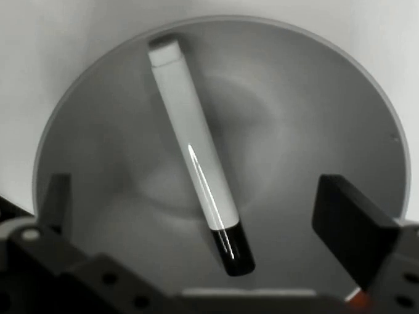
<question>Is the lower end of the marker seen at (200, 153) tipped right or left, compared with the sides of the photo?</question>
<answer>right</answer>
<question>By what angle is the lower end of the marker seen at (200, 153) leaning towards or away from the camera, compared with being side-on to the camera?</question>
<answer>27 deg away</answer>
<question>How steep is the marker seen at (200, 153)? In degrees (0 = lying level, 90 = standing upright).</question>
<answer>1 deg</answer>
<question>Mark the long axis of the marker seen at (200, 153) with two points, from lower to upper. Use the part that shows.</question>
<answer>(243, 274) and (159, 38)</answer>
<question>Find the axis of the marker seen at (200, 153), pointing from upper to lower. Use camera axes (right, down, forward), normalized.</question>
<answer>[0.28, 0.85, 0.44]</answer>
